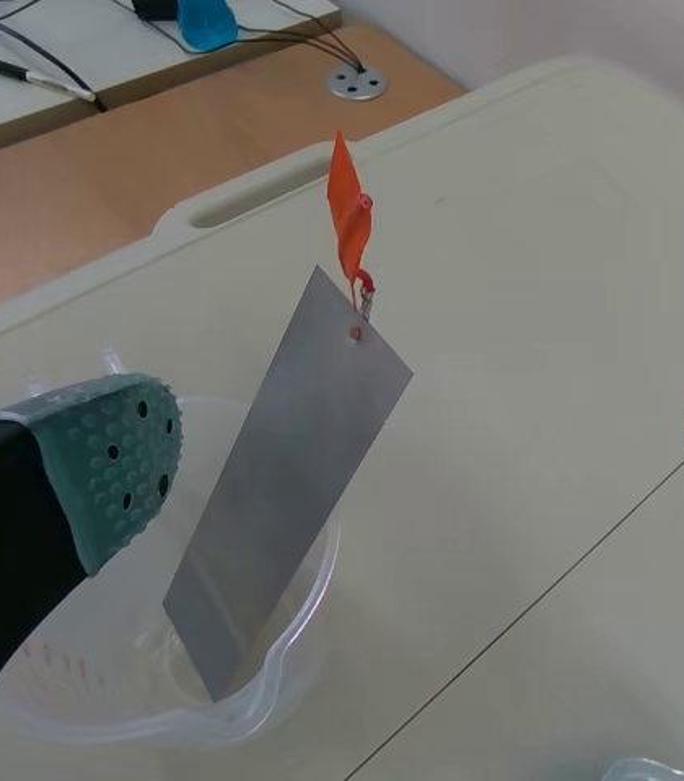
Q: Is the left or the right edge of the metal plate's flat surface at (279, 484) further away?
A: left
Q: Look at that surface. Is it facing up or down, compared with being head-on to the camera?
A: down
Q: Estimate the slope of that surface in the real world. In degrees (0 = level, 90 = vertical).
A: 54°
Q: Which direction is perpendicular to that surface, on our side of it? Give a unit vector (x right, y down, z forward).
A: x=-0.71, y=0.15, z=-0.68
